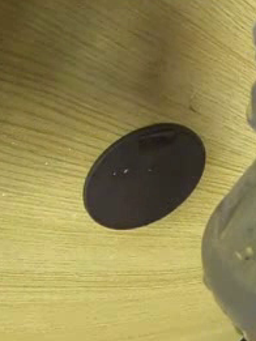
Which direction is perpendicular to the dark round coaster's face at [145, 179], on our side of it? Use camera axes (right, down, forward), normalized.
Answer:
[0.44, 0.60, -0.67]
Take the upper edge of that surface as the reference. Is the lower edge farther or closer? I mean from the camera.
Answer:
farther
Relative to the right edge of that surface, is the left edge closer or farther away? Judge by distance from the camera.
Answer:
closer
